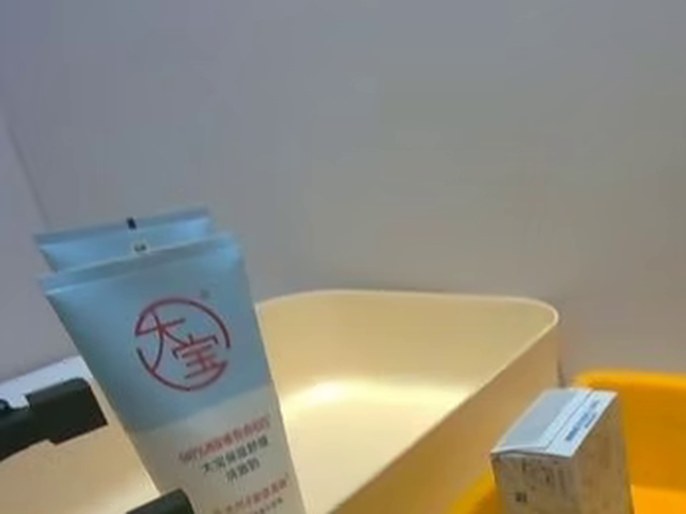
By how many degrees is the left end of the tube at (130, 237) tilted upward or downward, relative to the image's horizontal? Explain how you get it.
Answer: Ends: left (41, 254); right (212, 222)
Result: downward by 11°
